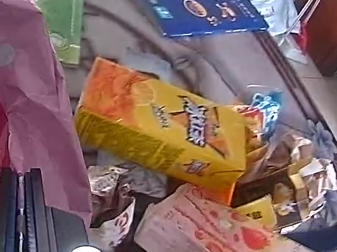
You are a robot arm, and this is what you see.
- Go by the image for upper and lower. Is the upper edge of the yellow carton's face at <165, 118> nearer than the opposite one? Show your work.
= Normal (right, down, forward): x=0.42, y=-0.56, z=-0.71
Result: Nope.
